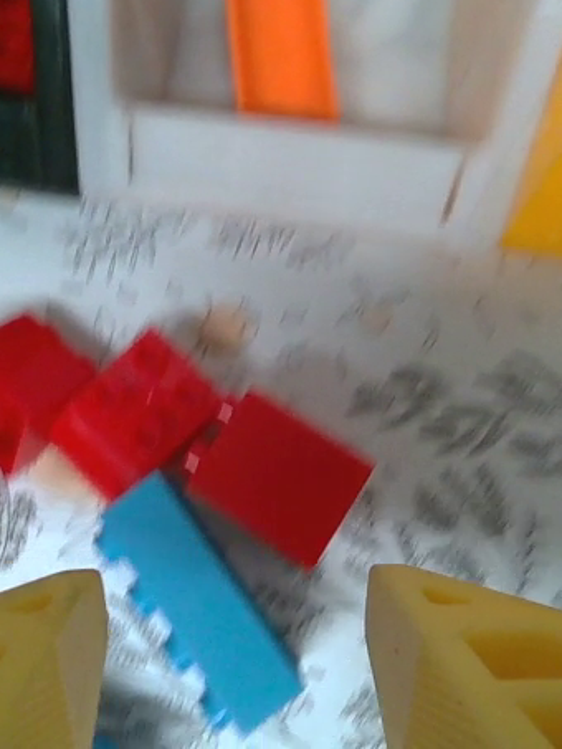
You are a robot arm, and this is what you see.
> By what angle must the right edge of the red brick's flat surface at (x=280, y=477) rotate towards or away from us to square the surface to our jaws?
turn it away from us by 3 degrees
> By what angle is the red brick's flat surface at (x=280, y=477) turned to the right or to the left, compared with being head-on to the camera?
right by 1 degree
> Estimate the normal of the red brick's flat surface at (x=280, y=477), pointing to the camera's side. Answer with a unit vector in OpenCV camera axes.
x=0.02, y=-0.22, z=-0.98
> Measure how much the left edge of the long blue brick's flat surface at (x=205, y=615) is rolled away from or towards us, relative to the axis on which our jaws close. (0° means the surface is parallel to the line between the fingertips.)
away by 3 degrees
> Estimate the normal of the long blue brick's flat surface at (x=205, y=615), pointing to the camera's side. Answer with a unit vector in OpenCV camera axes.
x=0.02, y=-0.22, z=-0.98
